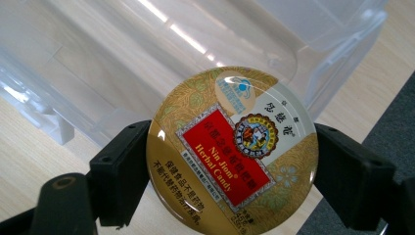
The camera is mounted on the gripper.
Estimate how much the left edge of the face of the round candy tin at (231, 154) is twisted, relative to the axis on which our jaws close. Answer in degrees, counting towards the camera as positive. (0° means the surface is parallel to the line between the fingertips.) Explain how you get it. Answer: Normal (right, down, forward): [0.01, 0.00, -1.00]
Line between the fingertips: [1.00, 0.01, 0.01]
Result: 0
